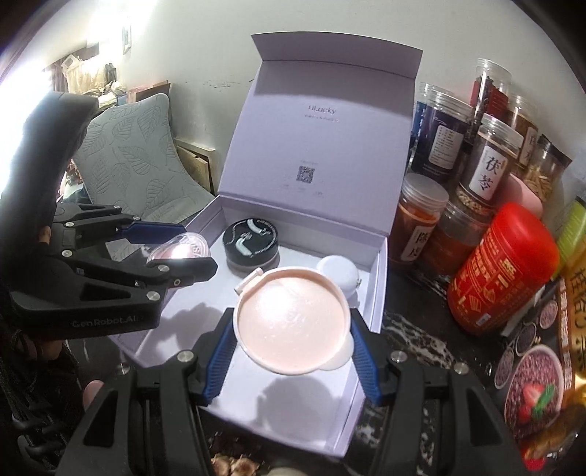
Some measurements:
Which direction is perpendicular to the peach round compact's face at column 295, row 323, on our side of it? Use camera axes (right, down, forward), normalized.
(0.01, -0.66, -0.75)
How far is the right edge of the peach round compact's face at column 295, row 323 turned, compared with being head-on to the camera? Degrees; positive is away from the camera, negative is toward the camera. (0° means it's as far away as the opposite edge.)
1
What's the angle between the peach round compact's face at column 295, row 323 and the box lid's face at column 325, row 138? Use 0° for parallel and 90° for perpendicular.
45°.
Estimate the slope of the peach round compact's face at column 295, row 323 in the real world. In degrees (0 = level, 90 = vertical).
6°.
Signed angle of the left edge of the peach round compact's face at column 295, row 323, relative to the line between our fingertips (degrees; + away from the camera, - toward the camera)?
0
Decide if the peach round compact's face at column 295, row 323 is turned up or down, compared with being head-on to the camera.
Up.
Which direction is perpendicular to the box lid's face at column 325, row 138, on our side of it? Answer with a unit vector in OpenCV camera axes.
(-0.25, 0.04, -0.97)
